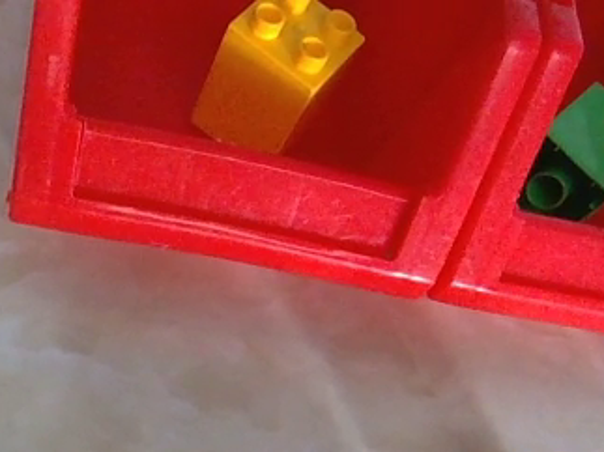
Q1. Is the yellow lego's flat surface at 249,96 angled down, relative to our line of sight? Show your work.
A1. Normal (right, down, forward): (-0.47, 0.51, -0.72)
Result: Yes.

